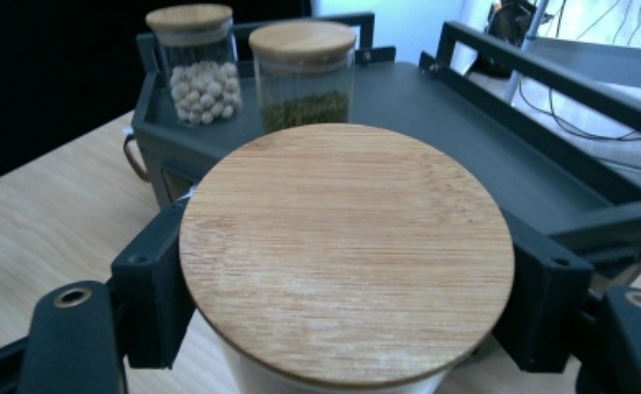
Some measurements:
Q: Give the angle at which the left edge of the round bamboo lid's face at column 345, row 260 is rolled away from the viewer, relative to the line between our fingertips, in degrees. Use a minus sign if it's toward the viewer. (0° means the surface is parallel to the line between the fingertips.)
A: 1
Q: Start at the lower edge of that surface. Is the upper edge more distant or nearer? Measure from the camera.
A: More distant.
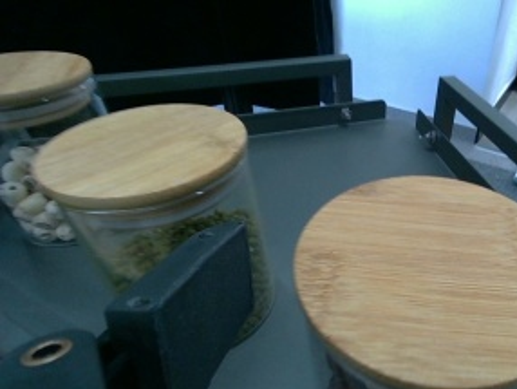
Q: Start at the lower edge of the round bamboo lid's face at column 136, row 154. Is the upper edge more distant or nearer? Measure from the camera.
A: More distant.
